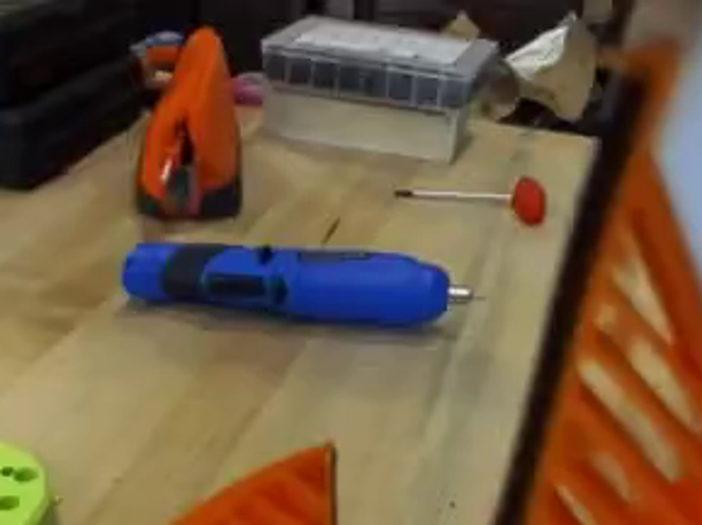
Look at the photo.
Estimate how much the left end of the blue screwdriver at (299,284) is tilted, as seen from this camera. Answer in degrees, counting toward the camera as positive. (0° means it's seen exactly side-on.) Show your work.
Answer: Ends: left (122,267); right (471,300)
Axis, right to left (right, down, forward): [-0.99, -0.09, 0.08]
Result: -8
